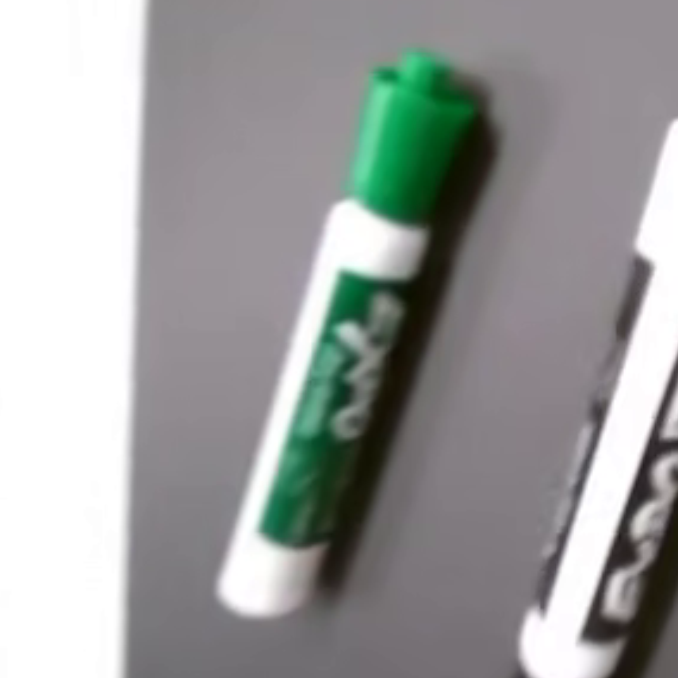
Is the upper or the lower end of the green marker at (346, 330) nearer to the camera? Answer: the upper end
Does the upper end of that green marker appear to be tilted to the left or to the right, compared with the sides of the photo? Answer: to the right
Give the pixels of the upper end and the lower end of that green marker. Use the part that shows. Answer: (431, 55) and (255, 617)
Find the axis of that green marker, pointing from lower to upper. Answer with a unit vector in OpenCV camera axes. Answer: (0.26, -0.86, -0.43)
